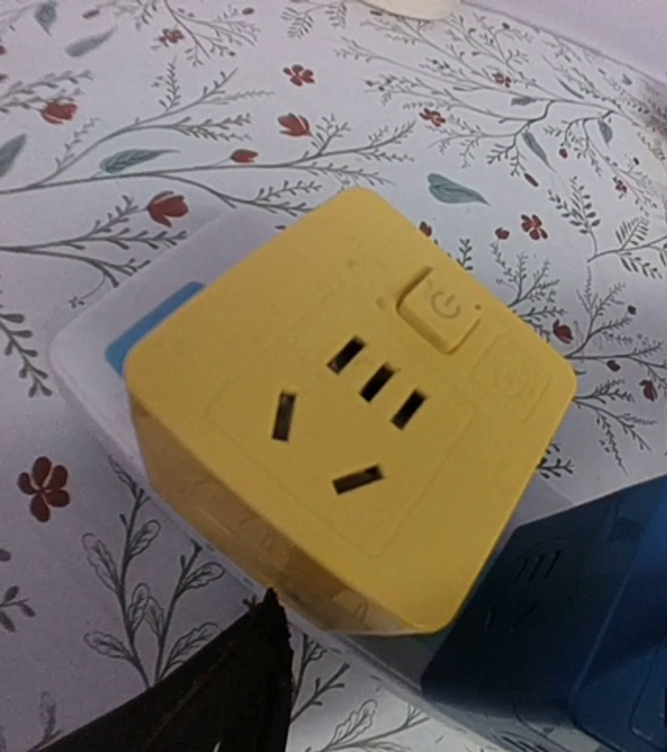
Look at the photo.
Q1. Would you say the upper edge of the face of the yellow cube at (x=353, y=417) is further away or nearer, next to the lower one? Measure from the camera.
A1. Further away.

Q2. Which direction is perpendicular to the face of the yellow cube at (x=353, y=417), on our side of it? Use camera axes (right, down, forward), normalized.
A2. [0.25, -0.39, -0.88]

